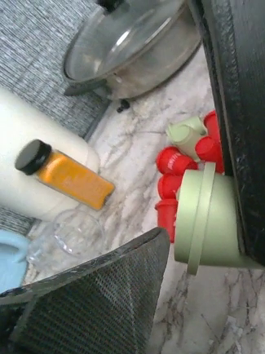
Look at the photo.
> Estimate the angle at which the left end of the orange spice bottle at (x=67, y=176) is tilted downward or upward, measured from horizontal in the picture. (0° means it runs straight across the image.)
28° upward
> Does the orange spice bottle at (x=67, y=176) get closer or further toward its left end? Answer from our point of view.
closer
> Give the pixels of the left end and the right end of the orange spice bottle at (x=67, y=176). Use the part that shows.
(x=21, y=151) and (x=108, y=198)
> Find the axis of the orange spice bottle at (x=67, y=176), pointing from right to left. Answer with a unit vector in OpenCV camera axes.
[-0.72, -0.49, -0.49]
